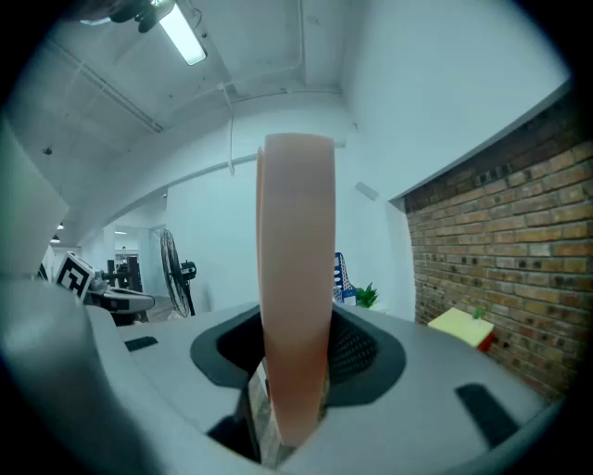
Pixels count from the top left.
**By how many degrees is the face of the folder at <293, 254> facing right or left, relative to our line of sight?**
Right by 3 deg.

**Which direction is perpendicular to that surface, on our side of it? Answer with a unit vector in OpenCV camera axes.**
[0.07, 0.04, -1.00]

